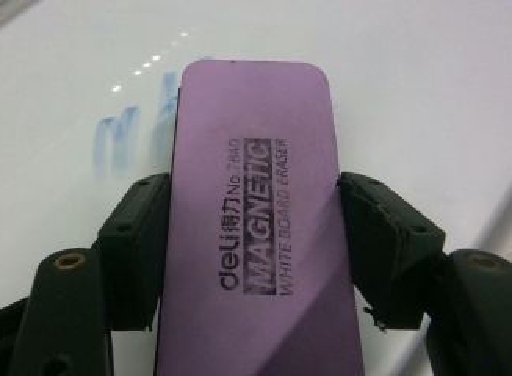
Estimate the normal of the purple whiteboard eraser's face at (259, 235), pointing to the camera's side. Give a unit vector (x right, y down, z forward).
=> (0.11, -0.38, -0.92)
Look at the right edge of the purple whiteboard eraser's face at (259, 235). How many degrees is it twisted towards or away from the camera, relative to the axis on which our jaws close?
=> away from the camera by 1°
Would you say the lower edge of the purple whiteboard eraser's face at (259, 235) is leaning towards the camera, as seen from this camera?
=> yes
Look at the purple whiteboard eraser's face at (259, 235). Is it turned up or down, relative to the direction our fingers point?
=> up
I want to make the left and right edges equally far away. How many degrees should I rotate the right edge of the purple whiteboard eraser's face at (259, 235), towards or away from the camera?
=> turn it towards the camera by 7°
